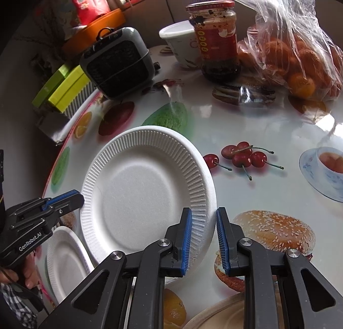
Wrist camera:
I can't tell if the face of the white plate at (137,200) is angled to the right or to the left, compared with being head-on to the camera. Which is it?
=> left
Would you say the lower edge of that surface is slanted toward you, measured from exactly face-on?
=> yep
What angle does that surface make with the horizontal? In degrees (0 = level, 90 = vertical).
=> 5 degrees
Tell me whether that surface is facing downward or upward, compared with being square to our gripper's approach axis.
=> up
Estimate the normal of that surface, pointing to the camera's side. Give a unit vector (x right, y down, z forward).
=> (-0.38, -0.35, -0.86)
